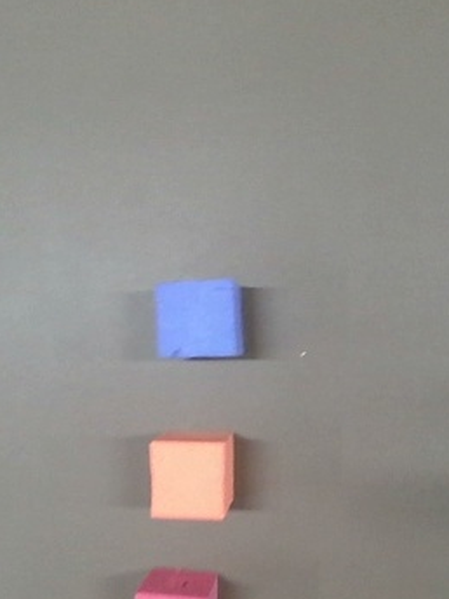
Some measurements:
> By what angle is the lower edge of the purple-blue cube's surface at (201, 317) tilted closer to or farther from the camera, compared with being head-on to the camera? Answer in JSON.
{"direction": "closer", "degrees": 2}
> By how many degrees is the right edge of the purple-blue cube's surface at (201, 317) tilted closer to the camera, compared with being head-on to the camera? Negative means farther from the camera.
8
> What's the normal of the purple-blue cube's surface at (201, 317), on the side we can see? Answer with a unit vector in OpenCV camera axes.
(-0.10, -0.06, -0.99)
